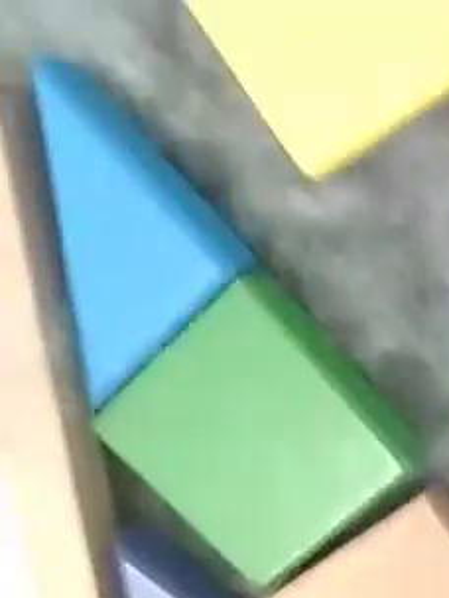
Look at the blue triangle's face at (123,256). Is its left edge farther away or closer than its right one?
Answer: Farther away.
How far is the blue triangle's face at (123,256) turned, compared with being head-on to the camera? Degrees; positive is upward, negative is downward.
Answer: -11
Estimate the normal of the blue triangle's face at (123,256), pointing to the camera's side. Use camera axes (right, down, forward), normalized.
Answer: [-0.47, 0.20, -0.86]
